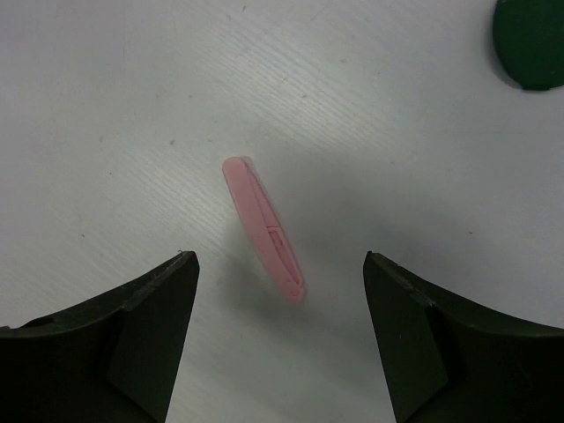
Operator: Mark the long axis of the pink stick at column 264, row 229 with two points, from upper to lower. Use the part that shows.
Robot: column 231, row 157 and column 297, row 303
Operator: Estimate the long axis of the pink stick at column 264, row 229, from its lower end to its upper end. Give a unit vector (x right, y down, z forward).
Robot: x=-0.41, y=-0.91, z=-0.07
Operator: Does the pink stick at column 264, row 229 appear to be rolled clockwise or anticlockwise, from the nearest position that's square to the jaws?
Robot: anticlockwise
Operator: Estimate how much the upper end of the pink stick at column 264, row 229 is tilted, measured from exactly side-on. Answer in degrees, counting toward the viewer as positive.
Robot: 6
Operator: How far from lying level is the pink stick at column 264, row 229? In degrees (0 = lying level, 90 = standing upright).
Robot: 1°
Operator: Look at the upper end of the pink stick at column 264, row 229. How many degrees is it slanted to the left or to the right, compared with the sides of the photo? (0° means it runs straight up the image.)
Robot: 24° left
